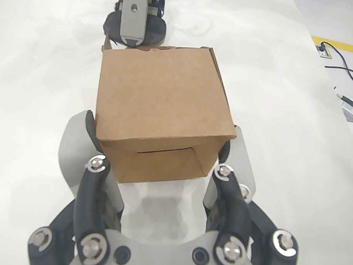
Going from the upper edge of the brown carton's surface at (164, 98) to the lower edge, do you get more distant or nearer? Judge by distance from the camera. Nearer.
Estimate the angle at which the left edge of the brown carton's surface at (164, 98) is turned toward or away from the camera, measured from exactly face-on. 3° toward.
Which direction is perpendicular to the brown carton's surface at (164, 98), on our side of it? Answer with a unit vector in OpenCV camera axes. (0.10, -0.48, -0.87)
